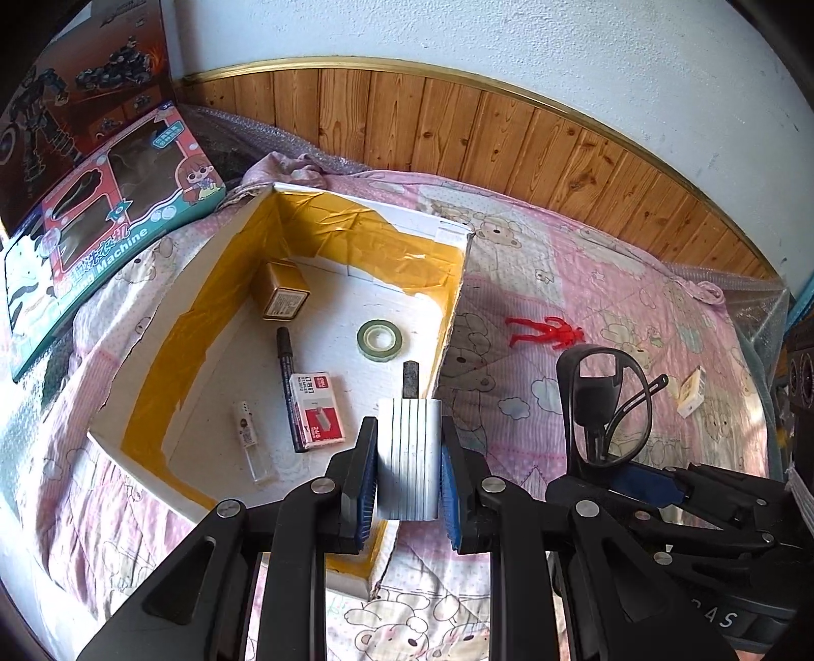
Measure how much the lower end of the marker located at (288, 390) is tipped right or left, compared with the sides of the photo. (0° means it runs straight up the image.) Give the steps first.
Ends: lower (298, 453); upper (282, 326)
Result: 7° right.
